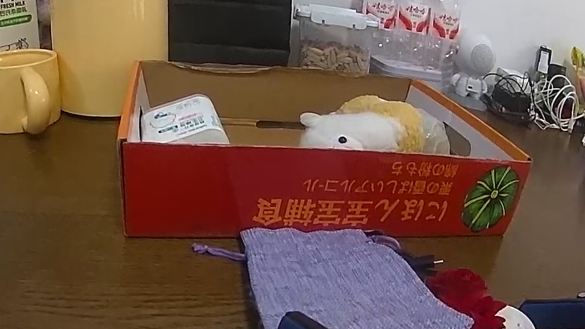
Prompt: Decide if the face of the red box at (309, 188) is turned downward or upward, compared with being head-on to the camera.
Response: Down.

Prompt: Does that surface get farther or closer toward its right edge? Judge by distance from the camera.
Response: Farther.

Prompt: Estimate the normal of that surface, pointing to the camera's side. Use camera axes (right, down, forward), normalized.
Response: x=0.24, y=0.47, z=-0.85

